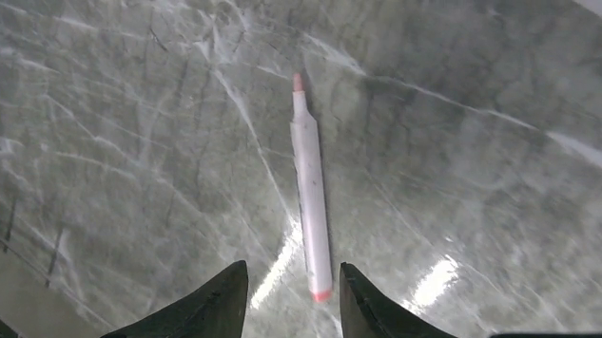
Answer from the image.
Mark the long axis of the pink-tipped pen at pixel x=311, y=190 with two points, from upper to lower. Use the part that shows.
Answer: x=298, y=74 and x=324, y=301
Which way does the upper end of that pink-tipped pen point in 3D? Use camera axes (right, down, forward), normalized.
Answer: (-0.12, -0.98, -0.14)
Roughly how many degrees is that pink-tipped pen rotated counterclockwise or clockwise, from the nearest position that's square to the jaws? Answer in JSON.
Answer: {"direction": "counterclockwise", "degrees": 8}
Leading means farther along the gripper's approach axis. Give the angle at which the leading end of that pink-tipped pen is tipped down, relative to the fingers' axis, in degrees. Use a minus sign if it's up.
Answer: -57
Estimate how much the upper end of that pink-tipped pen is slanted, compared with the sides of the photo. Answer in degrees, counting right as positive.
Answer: -6
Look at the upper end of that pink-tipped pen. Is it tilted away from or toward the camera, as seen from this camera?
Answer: toward
